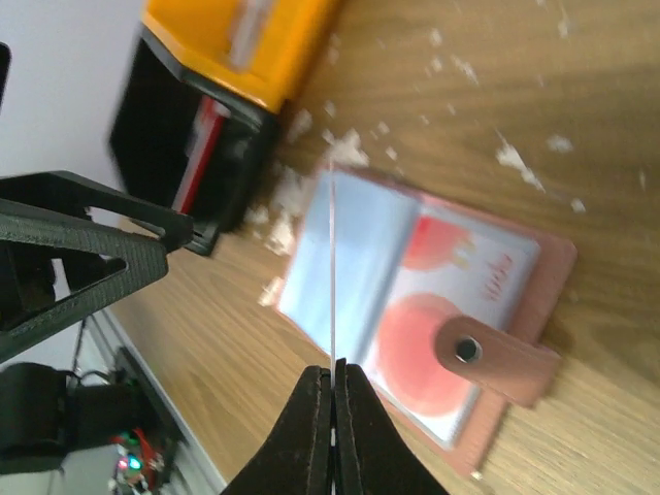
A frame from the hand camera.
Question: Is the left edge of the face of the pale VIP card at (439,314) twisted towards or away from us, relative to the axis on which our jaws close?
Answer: Away

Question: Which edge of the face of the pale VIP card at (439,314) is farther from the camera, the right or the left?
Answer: Left

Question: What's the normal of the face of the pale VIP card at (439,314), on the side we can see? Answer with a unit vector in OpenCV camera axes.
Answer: x=-0.74, y=-0.14, z=-0.66

